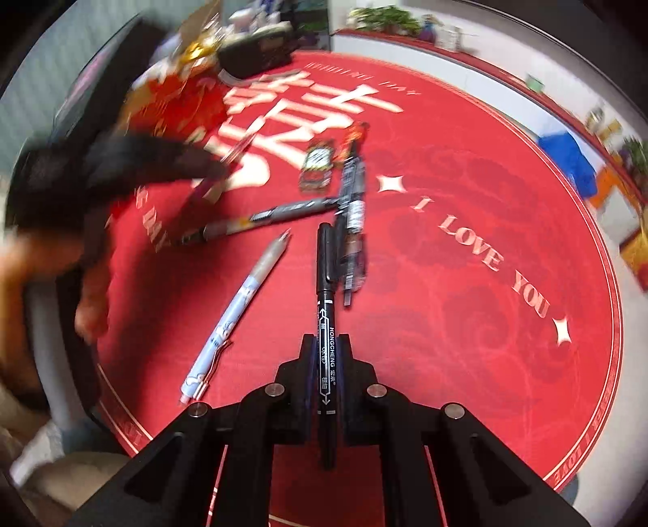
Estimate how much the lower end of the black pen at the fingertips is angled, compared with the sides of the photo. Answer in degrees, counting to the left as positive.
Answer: -1
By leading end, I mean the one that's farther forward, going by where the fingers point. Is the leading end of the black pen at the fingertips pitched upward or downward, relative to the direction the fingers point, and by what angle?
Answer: Upward by 47 degrees.
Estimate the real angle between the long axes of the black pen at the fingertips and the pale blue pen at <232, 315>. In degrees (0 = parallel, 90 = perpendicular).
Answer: 28 degrees.
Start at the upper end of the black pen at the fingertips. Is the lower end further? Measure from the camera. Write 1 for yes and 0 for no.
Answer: 0
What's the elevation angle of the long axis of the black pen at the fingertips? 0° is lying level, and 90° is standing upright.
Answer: 2 degrees.
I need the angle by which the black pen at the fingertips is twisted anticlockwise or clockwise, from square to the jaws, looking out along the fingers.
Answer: Anticlockwise by 1 degree.
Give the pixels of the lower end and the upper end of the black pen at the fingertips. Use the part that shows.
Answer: <328, 468> and <325, 222>
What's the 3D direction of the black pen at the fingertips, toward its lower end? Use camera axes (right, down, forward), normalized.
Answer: [0.01, 0.86, -0.52]
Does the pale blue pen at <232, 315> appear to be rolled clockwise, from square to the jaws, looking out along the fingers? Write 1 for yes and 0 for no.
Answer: 1
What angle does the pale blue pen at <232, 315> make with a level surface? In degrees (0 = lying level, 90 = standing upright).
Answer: 0 degrees.
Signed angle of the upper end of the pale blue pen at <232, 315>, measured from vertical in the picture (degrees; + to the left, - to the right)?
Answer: -31
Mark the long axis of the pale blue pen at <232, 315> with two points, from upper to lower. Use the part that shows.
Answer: <288, 228> and <183, 405>
